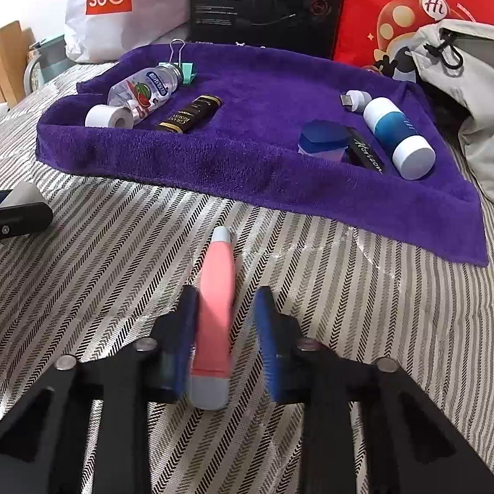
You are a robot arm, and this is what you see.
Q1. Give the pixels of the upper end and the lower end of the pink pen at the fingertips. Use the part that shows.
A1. 222,226 and 206,409

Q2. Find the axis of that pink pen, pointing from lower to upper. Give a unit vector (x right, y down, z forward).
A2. [0.02, -0.85, 0.52]

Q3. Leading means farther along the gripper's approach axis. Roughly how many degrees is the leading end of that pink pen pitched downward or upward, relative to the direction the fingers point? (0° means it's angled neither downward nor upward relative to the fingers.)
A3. 40 degrees up

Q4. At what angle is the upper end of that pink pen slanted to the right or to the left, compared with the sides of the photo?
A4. 5 degrees right

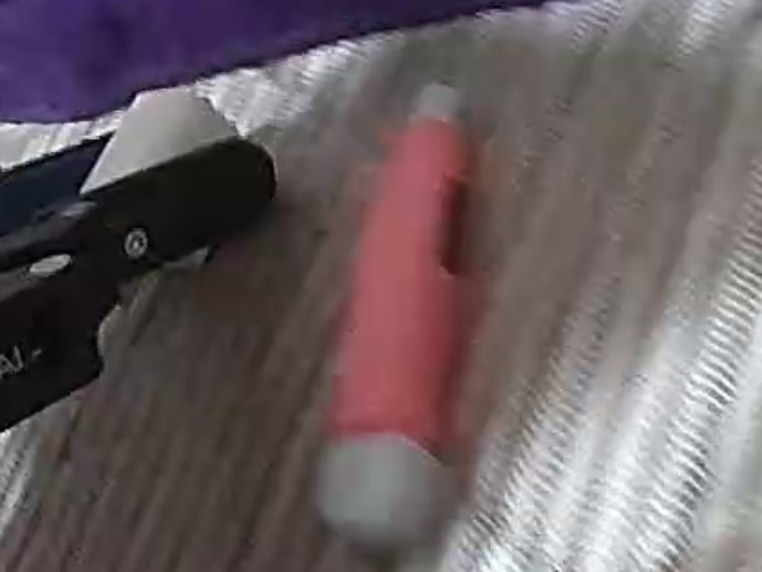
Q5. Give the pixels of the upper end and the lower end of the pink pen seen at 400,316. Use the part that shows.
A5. 437,84 and 376,549

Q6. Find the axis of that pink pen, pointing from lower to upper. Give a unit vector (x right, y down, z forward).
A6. [0.13, -0.84, 0.53]

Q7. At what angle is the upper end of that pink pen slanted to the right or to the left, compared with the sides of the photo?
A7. 8 degrees right

